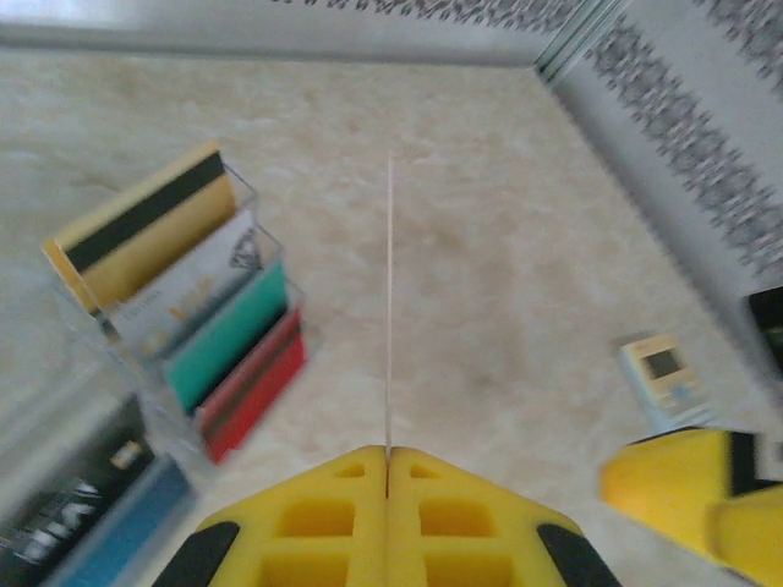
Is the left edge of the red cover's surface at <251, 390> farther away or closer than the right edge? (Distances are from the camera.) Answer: Closer.
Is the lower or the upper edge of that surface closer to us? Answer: The upper edge.
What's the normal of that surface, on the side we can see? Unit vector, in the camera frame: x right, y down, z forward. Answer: (0.90, 0.32, -0.31)
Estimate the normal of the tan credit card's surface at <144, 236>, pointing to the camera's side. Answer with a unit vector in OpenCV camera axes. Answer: (0.89, 0.25, -0.39)
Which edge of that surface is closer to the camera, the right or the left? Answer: The left edge.
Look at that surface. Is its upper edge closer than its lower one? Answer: Yes.
